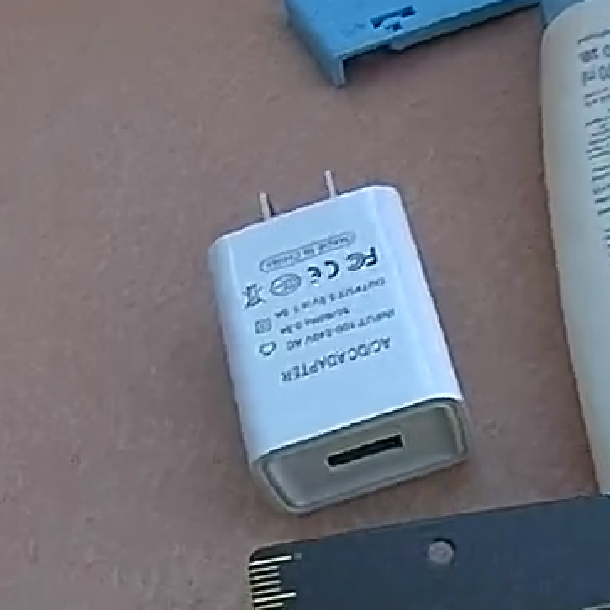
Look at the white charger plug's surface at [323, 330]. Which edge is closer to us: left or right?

right

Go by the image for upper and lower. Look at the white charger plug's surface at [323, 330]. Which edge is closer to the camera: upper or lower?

lower

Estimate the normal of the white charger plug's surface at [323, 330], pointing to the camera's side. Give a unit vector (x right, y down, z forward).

x=-0.30, y=-0.55, z=-0.78

